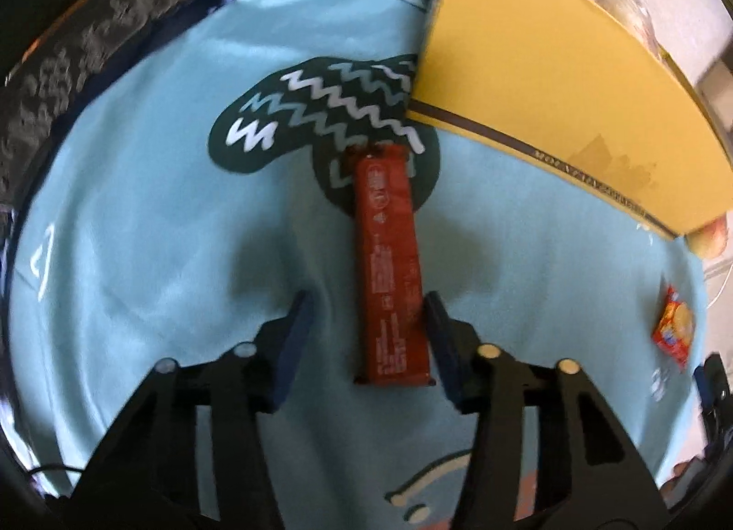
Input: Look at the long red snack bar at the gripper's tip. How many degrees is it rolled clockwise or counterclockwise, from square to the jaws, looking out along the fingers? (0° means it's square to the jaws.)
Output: 4° CCW
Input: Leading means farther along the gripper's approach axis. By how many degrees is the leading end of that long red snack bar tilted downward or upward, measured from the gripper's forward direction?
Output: 51° up
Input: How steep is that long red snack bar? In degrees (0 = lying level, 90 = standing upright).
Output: 3°
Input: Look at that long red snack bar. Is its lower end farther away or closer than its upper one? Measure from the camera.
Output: closer
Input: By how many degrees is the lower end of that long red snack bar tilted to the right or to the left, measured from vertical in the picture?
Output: 5° right
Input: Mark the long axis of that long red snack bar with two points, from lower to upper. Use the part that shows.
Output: (398, 388) and (378, 144)
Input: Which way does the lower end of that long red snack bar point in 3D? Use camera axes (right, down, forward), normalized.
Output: [0.05, 0.96, -0.28]
